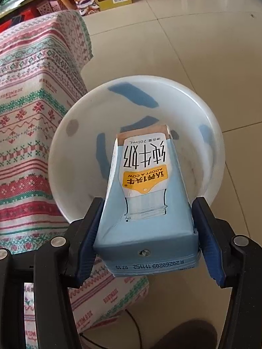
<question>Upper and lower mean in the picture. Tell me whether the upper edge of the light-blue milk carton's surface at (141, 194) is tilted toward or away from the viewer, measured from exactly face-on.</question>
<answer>Away</answer>
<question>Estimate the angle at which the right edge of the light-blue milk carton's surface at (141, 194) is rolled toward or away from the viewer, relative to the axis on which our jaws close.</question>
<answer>Toward by 10°</answer>
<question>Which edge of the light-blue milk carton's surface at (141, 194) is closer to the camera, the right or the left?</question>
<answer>Right</answer>
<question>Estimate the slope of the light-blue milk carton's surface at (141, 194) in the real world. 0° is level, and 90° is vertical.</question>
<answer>33°</answer>
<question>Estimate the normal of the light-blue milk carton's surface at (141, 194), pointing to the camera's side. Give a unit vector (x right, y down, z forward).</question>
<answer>x=-0.23, y=-0.74, z=-0.63</answer>
